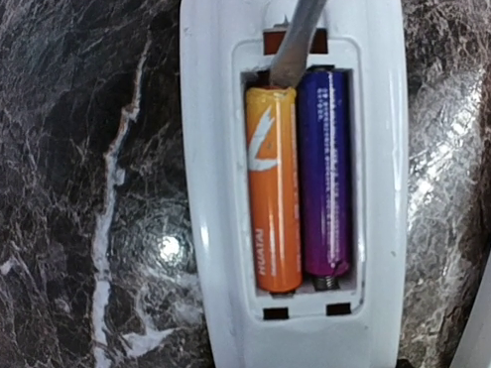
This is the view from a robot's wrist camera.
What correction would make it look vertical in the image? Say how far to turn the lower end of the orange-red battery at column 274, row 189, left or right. turn it 2 degrees left
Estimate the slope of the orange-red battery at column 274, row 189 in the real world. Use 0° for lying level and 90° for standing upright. 0 degrees
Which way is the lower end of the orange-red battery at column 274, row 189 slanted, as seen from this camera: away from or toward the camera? away from the camera
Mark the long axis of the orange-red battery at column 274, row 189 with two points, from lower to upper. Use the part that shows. column 279, row 292 and column 271, row 86
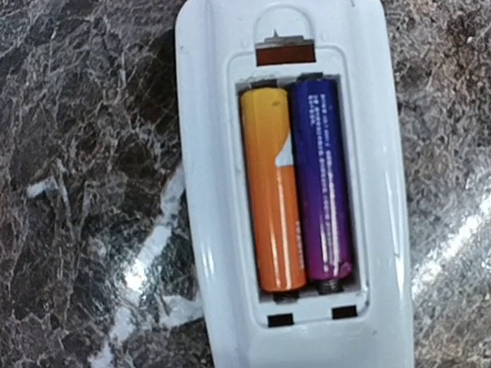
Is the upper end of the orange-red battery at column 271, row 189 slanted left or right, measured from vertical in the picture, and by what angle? 6 degrees left
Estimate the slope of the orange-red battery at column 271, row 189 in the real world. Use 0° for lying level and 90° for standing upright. 1 degree
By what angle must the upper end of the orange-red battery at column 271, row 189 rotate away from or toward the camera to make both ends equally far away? 0 degrees
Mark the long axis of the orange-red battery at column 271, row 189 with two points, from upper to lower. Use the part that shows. column 261, row 87 and column 283, row 291
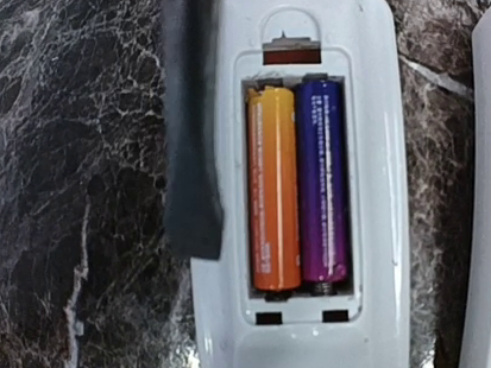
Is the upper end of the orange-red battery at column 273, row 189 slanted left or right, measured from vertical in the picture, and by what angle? 2 degrees left
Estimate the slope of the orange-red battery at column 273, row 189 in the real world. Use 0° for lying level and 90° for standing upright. 1 degree
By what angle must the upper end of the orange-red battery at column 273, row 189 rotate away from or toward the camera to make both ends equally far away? turn it 6 degrees toward the camera
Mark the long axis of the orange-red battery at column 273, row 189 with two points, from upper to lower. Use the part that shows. column 270, row 87 and column 277, row 291
